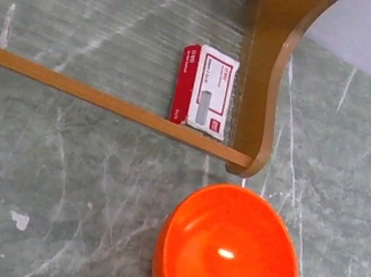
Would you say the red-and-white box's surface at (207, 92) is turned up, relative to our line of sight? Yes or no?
yes
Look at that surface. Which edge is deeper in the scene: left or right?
right
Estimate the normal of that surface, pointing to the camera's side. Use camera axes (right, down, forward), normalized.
[0.58, -0.26, -0.77]
